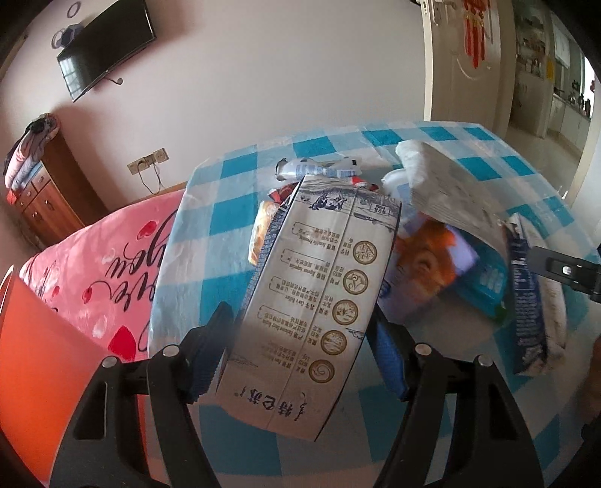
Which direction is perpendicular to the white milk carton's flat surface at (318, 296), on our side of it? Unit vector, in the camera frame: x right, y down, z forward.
(-0.11, -0.36, -0.93)
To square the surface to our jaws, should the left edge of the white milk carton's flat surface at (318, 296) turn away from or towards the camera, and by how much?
Turn it 8 degrees towards the camera
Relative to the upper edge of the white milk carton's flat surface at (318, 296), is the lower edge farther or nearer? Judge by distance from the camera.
Nearer
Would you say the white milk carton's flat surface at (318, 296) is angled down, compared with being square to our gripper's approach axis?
No
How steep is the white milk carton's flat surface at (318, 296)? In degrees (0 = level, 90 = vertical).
18 degrees
